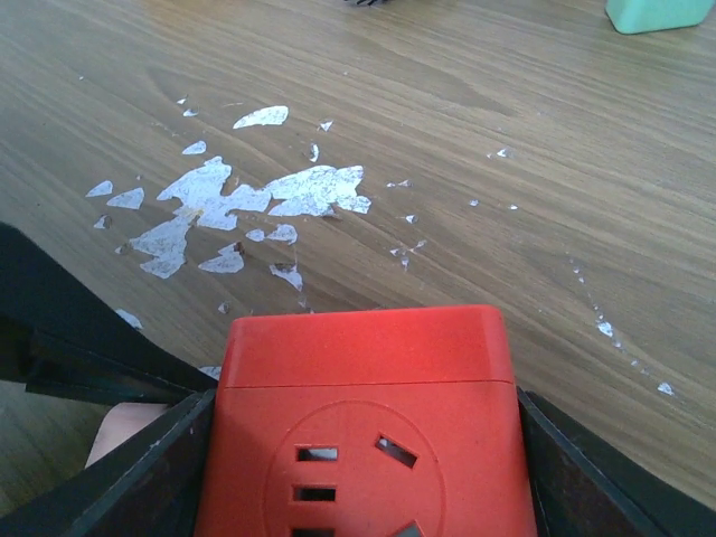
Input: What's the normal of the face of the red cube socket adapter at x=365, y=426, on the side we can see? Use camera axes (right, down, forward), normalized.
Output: (-0.16, -0.44, -0.88)
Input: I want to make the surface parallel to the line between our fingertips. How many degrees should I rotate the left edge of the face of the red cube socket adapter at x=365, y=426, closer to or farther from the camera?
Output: Turn it closer to the camera by 8°.
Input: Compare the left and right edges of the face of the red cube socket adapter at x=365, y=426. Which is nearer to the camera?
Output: The right edge.
